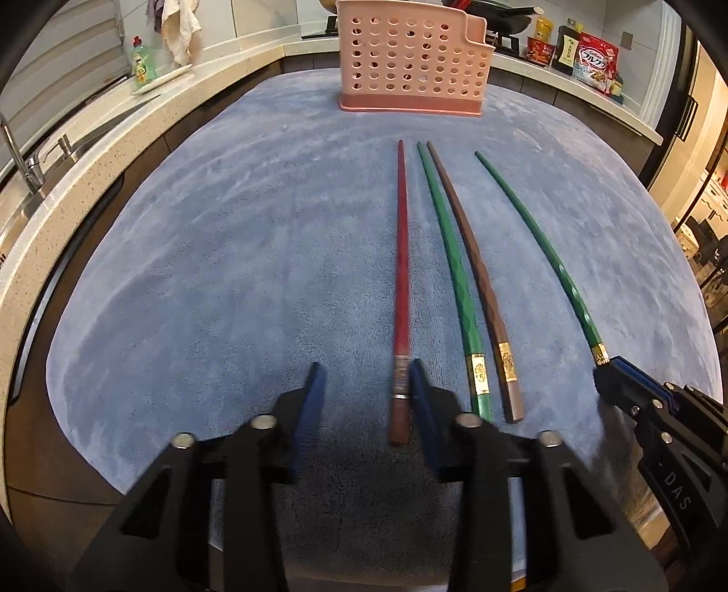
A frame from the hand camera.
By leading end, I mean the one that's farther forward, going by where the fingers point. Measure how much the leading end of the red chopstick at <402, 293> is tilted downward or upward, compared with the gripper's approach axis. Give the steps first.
Ends: upper <400, 140>; lower <397, 446>
Axis, lower to upper (right, down, forward): [0.08, -0.85, 0.51]
Fingers: [-0.01, -0.27, 0.96]
Result: 44° up
